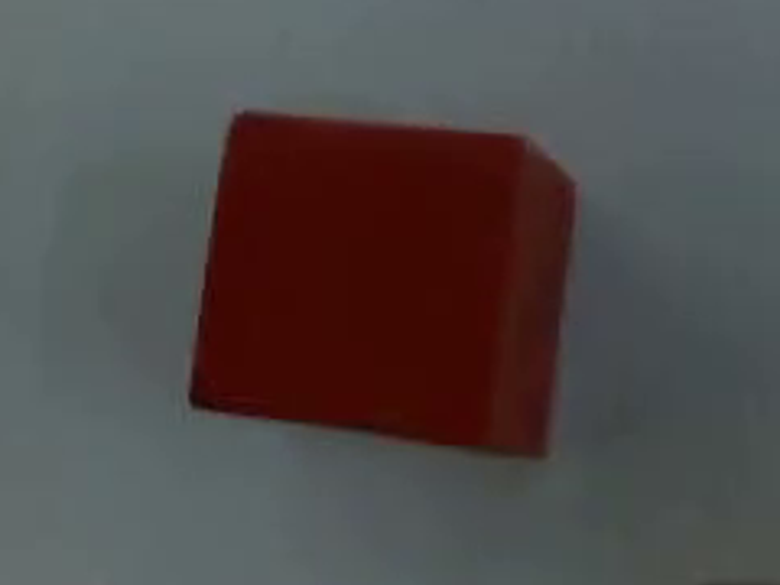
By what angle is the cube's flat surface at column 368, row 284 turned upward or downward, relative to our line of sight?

Up by 12°.

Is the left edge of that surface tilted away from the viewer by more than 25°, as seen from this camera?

No.

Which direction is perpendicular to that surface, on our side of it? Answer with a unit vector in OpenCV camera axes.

x=-0.25, y=-0.20, z=-0.95

